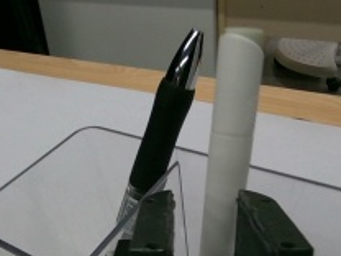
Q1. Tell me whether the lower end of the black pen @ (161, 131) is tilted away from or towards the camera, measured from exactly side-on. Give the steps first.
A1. Ends: lower (125, 223); upper (200, 31)
Axis, upper to lower (right, down, forward): x=-0.37, y=0.89, z=0.26
Result: Away.

